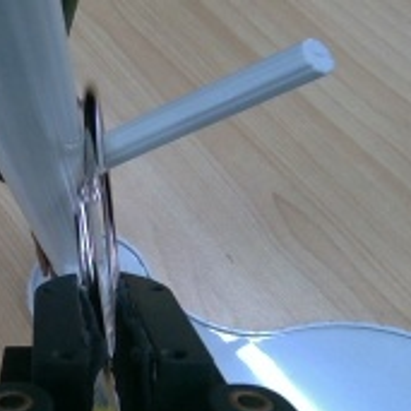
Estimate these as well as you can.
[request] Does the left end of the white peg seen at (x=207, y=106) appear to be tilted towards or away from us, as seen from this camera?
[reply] Away from us
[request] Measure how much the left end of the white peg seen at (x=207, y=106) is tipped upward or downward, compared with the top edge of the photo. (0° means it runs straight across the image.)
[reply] 24° downward
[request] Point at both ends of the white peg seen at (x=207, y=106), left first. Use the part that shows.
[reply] (x=102, y=153) and (x=331, y=51)
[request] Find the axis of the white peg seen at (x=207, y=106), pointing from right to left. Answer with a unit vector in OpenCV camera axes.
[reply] x=-0.89, y=0.28, z=0.37
